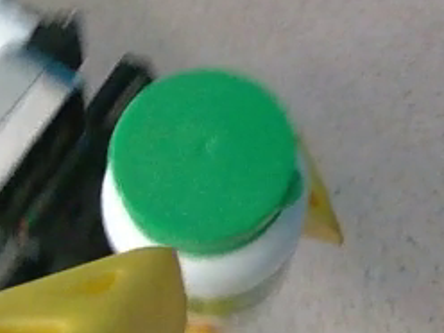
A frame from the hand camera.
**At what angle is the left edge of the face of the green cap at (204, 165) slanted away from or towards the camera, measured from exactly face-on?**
Away by 5 degrees

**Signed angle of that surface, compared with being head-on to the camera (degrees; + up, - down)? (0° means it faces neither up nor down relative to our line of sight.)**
15

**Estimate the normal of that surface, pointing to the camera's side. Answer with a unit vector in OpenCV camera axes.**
x=-0.06, y=-0.26, z=-0.96

